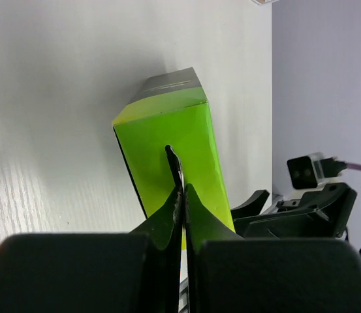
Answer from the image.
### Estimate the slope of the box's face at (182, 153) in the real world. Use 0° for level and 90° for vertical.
46 degrees

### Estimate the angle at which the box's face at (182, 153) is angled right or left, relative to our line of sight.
right by 5 degrees

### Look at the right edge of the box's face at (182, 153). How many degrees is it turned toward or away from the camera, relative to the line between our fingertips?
away from the camera by 5 degrees

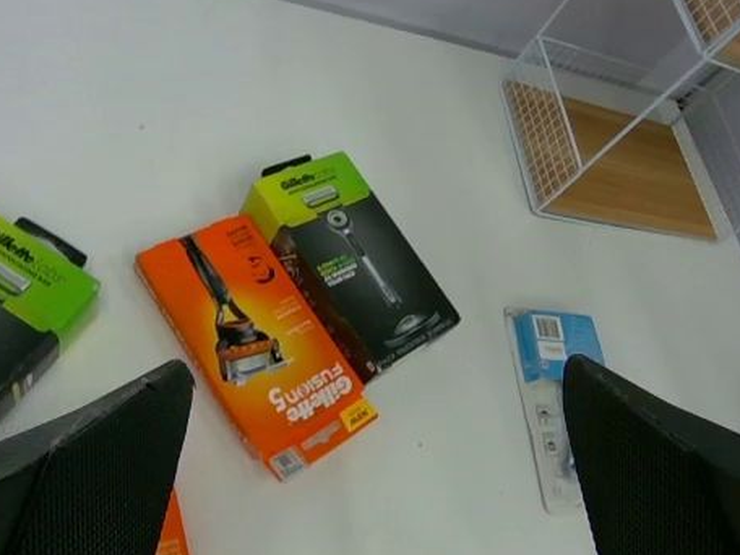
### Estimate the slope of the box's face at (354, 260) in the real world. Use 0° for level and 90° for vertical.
1 degree

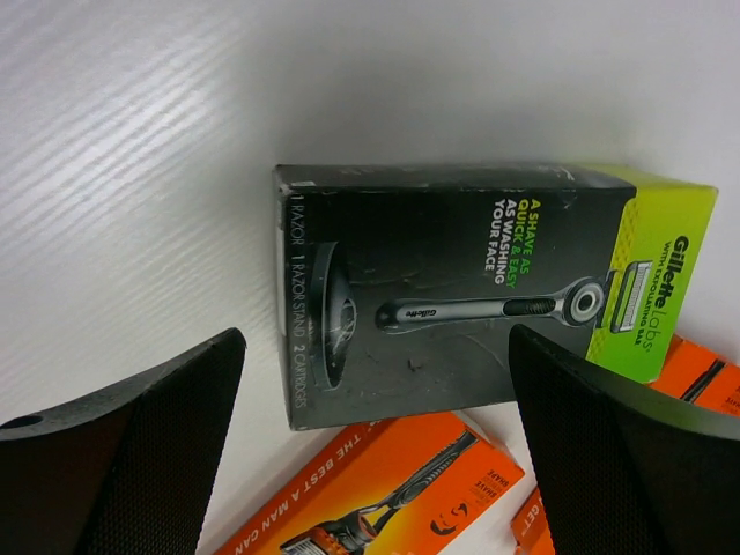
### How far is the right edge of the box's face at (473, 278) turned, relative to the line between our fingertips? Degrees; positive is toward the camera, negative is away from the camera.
-15

